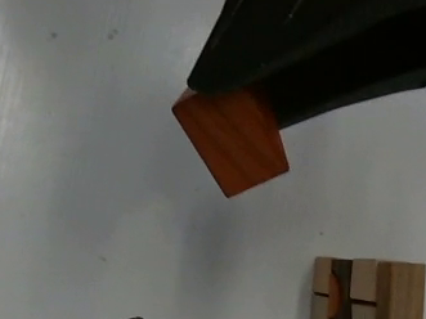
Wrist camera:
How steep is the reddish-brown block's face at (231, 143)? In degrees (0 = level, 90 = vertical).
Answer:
38°.
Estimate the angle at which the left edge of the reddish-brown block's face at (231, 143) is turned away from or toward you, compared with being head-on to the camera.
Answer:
Away from me by 8°.
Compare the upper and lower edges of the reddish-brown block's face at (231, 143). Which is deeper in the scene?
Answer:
The lower edge.
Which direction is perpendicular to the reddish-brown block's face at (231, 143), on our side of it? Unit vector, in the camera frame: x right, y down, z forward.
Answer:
(-0.16, 0.32, -0.93)
